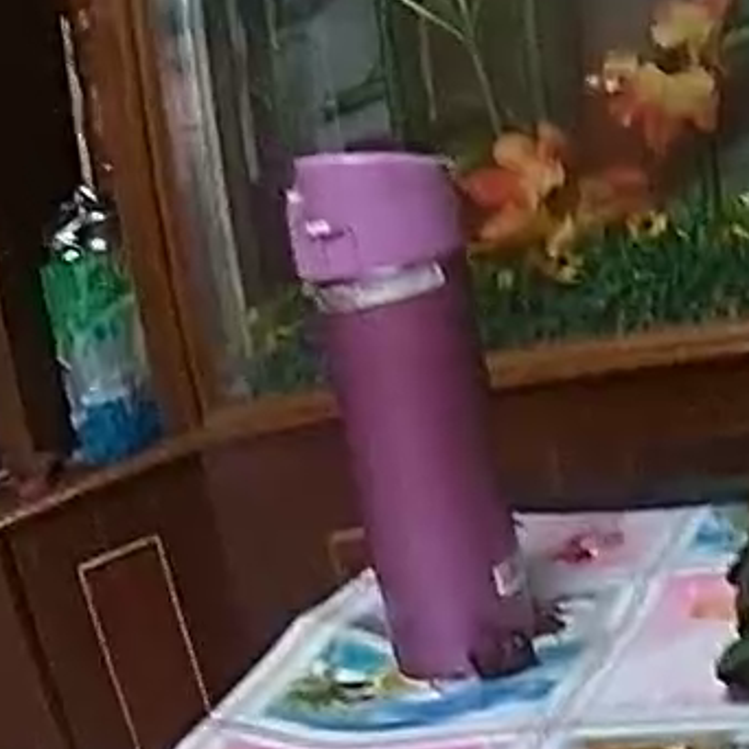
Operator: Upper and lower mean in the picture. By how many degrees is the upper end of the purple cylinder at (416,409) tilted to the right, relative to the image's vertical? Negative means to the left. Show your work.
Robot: Ends: upper (371,138); lower (475,682)
Result: -11
